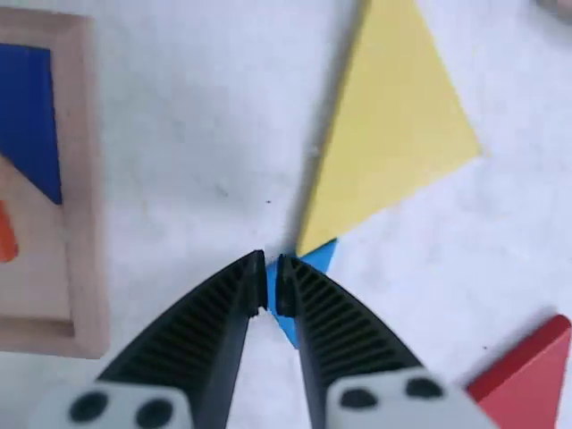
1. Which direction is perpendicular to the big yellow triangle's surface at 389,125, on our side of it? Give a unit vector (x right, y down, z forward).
x=-0.05, y=0.33, z=-0.94
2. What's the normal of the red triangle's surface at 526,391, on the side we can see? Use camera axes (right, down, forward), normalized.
x=-0.05, y=0.35, z=-0.94
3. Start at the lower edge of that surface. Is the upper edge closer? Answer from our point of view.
Yes.
